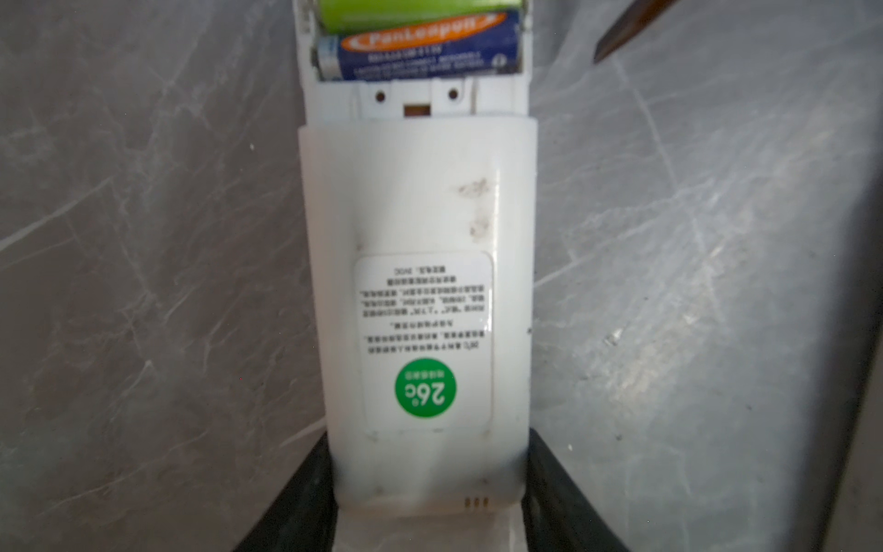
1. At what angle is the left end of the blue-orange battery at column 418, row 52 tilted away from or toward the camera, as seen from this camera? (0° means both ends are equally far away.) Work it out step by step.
Ends: left column 318, row 64; right column 519, row 39
Axis, right to left (right, down, forward): (-1.00, 0.07, 0.03)
Result: away from the camera by 3°
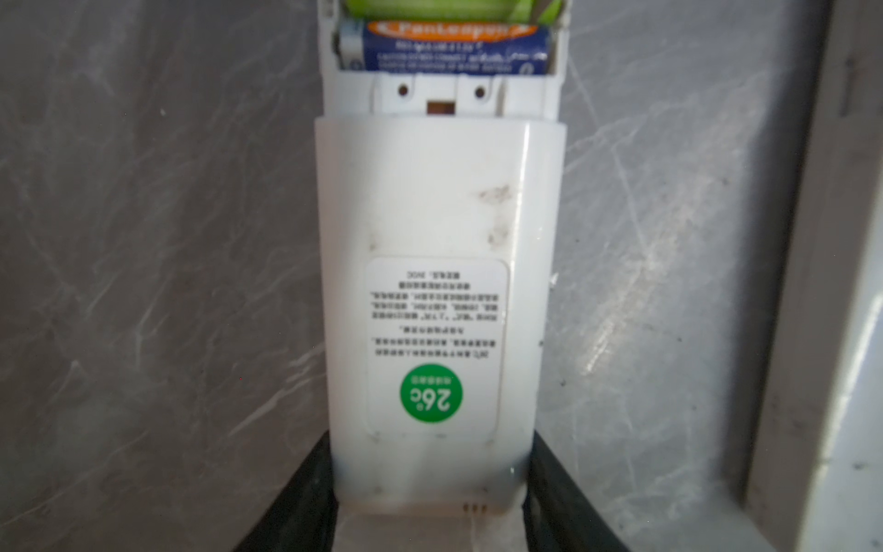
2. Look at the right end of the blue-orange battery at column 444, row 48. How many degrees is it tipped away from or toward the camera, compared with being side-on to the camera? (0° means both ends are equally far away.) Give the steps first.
Ends: right column 550, row 51; left column 339, row 45
Axis, left to right (right, down, forward): (1.00, 0.04, 0.02)
Result: 0°
